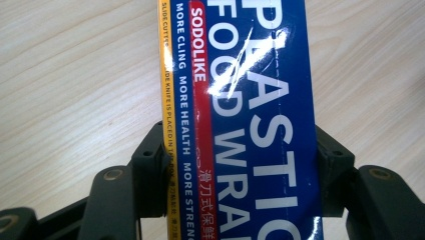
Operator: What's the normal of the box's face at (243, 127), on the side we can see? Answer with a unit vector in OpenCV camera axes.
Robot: x=0.02, y=-0.07, z=-1.00
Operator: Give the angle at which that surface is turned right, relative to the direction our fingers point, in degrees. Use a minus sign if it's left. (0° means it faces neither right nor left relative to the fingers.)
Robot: 1
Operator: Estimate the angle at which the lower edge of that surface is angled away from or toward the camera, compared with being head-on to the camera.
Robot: Toward by 2 degrees
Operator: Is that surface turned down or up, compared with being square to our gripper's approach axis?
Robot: Up
